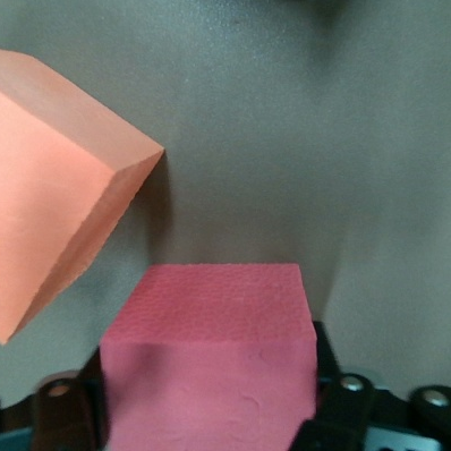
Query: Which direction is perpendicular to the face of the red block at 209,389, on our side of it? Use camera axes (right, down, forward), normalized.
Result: [-0.05, 0.20, -0.98]
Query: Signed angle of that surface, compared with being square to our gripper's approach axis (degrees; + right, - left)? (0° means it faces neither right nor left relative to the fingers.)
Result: -1
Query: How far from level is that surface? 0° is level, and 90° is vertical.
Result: 4 degrees
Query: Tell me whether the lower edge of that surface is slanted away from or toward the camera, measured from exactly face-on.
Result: Away from the camera
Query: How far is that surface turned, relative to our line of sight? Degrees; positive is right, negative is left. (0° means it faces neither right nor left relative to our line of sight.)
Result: -5
